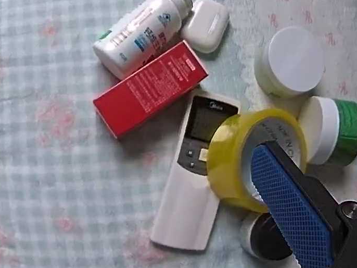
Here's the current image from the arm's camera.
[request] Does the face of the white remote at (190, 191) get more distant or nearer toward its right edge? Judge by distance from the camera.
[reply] More distant.
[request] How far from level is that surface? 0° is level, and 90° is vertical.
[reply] 5°.
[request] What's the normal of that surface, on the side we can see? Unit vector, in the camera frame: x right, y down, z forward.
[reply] x=0.21, y=-0.08, z=-0.97
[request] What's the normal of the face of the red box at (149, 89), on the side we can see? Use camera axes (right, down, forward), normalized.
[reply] x=0.19, y=-0.05, z=-0.98
